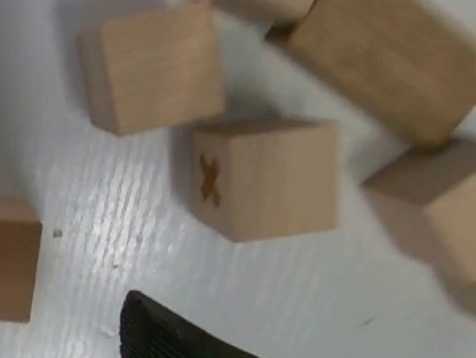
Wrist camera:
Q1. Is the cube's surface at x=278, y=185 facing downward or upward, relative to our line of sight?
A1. downward

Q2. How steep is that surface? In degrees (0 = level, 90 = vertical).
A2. 1°

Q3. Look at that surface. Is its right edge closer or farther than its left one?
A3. farther

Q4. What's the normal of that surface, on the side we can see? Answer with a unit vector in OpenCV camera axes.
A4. x=0.39, y=0.17, z=-0.91

